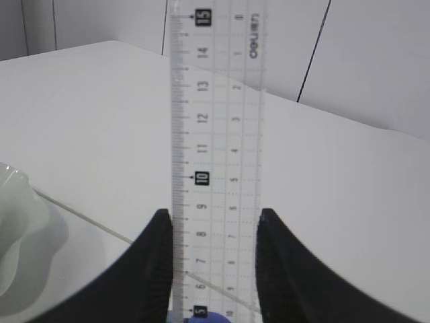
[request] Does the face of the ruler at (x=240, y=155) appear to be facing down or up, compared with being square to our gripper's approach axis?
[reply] Up.
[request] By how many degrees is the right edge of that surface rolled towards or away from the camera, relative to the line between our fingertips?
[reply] 3° towards.
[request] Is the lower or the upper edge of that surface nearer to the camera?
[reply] Upper.
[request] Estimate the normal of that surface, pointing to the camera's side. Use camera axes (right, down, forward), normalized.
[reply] x=-0.02, y=0.22, z=-0.98
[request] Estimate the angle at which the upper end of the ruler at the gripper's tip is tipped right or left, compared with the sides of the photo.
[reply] 0°.
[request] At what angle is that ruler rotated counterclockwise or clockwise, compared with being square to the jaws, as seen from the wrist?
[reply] 0°.
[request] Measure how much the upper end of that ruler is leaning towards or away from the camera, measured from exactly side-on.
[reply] 15° towards.
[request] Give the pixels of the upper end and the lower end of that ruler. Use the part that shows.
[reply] (x=214, y=0) and (x=215, y=322)
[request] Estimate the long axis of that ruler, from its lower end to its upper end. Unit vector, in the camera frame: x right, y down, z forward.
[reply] x=0.00, y=-0.98, z=-0.22
